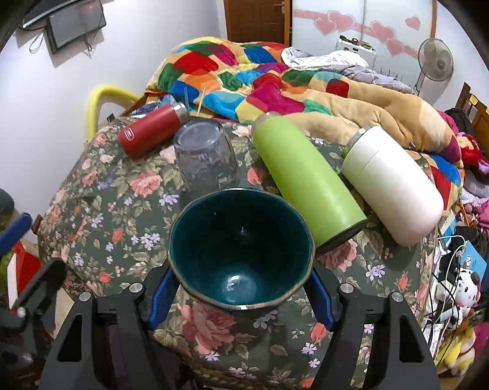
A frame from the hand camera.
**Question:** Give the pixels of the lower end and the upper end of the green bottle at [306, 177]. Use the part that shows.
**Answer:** [345, 241] and [260, 117]

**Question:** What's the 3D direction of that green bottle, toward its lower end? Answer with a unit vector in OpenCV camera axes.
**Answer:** x=0.33, y=0.77, z=-0.55

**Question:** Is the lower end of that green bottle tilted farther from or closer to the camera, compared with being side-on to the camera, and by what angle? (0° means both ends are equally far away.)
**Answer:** 35 degrees closer

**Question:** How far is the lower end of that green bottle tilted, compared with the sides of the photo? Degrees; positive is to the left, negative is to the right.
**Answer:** -34

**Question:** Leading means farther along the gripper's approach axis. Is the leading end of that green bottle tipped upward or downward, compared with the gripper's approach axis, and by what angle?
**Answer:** 41 degrees up

